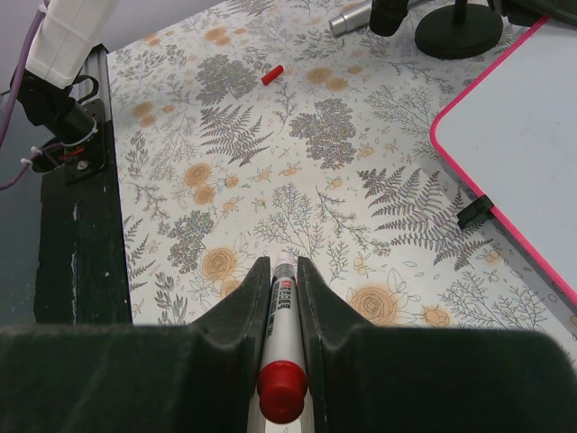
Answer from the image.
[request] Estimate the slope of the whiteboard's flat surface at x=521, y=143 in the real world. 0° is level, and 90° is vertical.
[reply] 37°
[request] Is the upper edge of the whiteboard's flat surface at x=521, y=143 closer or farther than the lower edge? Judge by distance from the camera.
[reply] Farther
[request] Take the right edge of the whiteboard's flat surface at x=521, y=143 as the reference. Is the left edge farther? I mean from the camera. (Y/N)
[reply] Y
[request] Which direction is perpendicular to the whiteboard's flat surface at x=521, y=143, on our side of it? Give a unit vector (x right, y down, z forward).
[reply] [-0.74, -0.21, -0.64]
